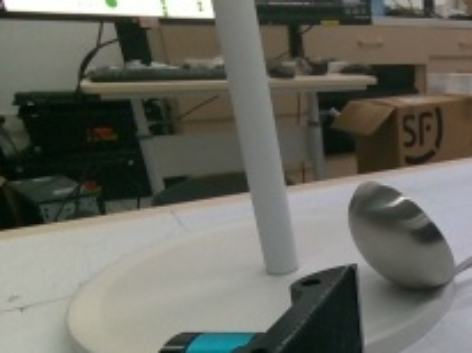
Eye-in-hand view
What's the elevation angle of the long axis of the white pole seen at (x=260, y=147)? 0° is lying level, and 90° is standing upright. 88 deg.
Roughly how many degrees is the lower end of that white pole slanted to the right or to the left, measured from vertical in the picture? Right by 10 deg.
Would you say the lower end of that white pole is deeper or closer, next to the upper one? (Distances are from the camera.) Deeper.
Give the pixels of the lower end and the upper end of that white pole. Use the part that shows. (x=283, y=274) and (x=233, y=0)
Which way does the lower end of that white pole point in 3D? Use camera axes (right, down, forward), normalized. [0.15, 0.96, 0.23]
